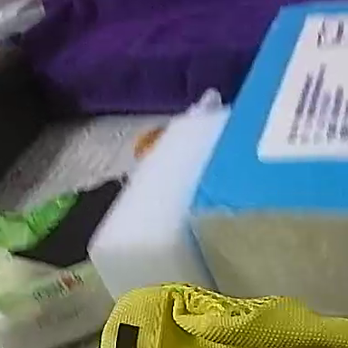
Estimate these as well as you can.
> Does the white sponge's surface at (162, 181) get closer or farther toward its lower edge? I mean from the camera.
Closer.
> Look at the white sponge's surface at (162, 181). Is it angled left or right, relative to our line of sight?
Left.
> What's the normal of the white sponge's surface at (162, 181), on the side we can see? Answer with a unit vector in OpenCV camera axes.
x=-0.32, y=-0.81, z=-0.50
